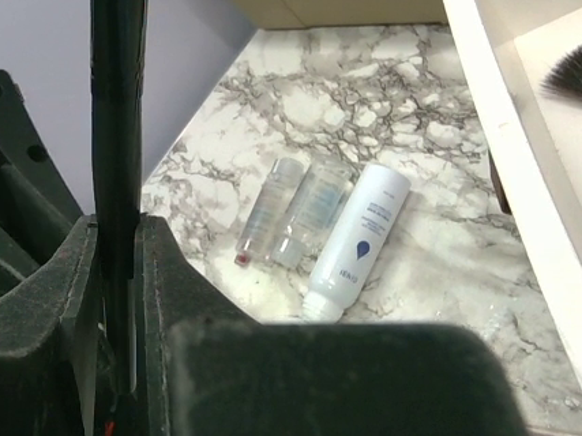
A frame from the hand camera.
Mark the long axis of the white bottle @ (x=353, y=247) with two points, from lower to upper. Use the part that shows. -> (x=314, y=324) and (x=392, y=169)
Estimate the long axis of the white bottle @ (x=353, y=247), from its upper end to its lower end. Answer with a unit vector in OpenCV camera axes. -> (-0.46, 0.87, -0.18)
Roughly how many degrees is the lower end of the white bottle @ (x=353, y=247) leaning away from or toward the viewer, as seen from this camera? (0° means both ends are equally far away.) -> 11 degrees toward the viewer
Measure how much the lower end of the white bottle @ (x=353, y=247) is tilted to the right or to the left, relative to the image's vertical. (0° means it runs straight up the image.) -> 27 degrees to the left
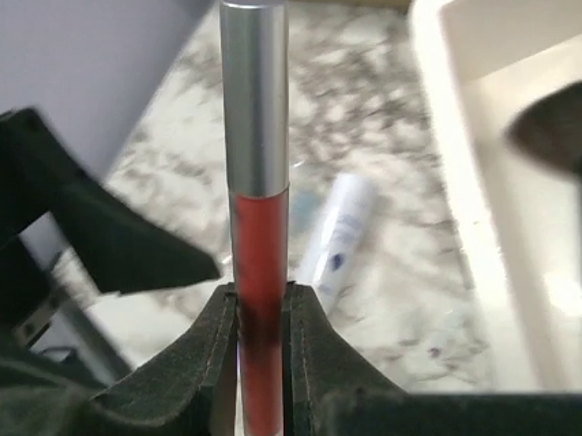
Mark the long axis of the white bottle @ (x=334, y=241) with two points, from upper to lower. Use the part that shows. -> (x=360, y=176) and (x=309, y=306)
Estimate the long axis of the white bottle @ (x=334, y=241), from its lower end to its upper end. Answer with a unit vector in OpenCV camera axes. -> (0.37, -0.92, 0.08)
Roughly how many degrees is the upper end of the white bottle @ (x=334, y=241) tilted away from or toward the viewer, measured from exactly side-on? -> 4 degrees away from the viewer
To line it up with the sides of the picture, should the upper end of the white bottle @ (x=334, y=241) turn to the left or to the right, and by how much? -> Turn it 22 degrees to the left
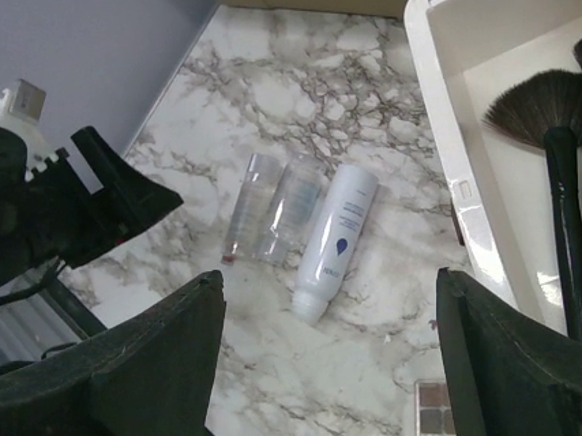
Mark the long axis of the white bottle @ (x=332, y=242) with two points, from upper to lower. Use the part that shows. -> (x=360, y=166) and (x=303, y=320)
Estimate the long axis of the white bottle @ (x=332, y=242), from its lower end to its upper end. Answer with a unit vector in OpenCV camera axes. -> (0.35, -0.93, 0.12)
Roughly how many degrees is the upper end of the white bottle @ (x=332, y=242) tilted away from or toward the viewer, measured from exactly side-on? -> 6 degrees away from the viewer
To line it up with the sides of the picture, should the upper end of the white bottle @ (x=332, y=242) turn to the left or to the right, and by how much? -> Turn it 20 degrees to the left
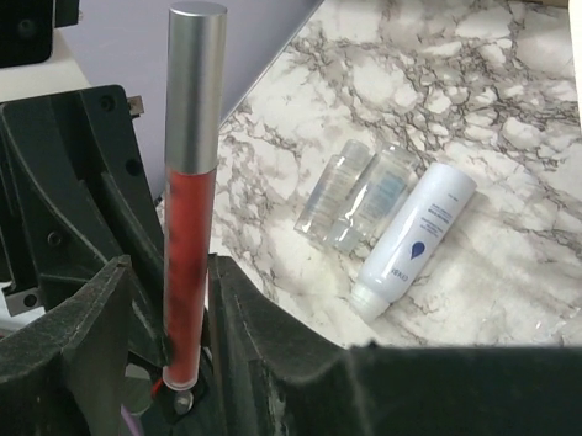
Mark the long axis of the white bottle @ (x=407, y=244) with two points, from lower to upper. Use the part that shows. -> (x=359, y=316) and (x=457, y=169)
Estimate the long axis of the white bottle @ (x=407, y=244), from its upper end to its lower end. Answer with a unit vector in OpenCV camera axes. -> (-0.53, 0.85, 0.00)
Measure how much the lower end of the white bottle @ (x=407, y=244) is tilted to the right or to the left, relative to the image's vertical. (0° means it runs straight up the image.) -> 34 degrees to the left
